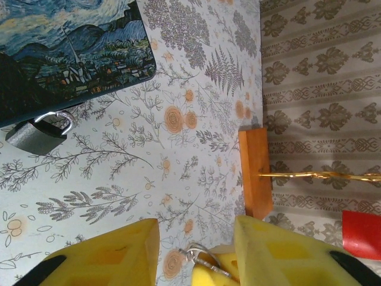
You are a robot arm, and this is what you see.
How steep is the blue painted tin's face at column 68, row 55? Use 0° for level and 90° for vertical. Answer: 0°.
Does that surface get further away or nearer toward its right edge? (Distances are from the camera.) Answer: Further away.
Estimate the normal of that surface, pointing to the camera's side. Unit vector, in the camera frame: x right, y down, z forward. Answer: [0.79, -0.04, -0.62]
